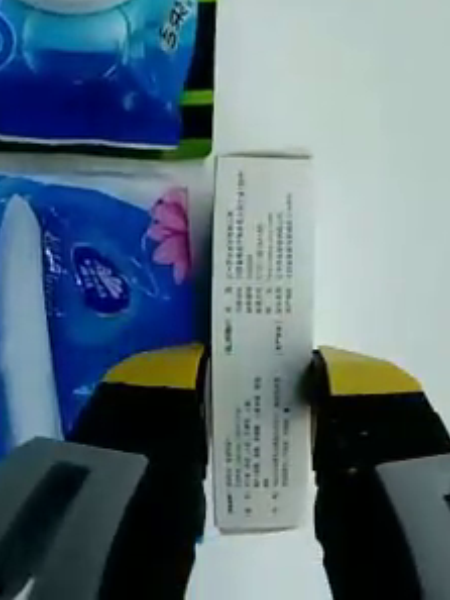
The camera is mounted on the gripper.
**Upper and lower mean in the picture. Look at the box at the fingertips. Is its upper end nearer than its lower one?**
No.

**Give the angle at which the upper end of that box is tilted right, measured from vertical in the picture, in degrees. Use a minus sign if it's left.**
2

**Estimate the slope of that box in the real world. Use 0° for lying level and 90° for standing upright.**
19 deg.

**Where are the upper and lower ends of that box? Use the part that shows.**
[268, 156] and [257, 531]

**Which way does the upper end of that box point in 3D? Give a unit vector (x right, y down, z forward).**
x=0.06, y=-0.97, z=0.22

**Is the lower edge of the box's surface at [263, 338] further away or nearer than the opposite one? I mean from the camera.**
Nearer.

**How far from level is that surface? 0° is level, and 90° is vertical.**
23 deg.

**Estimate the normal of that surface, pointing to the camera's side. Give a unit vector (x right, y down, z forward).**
x=0.00, y=-0.25, z=-0.97

